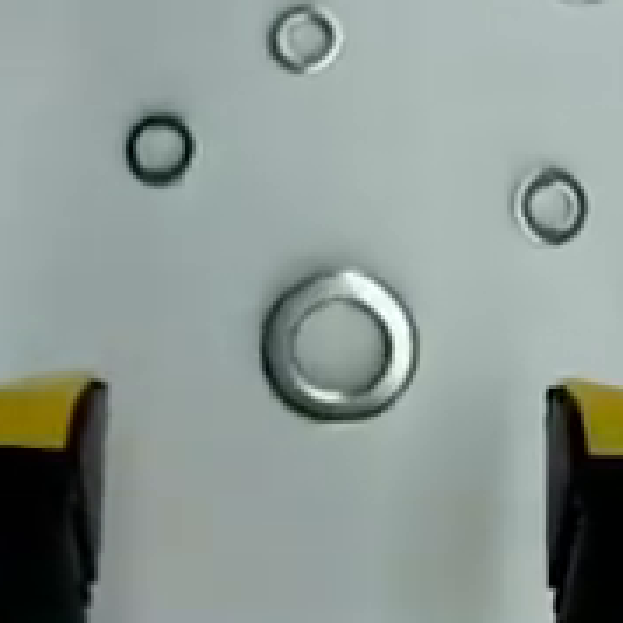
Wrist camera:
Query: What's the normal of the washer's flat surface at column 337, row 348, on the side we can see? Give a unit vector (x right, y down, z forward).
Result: [0.00, -0.06, -1.00]
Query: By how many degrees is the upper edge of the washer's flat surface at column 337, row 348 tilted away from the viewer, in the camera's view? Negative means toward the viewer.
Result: 1
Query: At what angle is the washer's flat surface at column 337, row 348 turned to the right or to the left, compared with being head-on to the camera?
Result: 2 degrees right
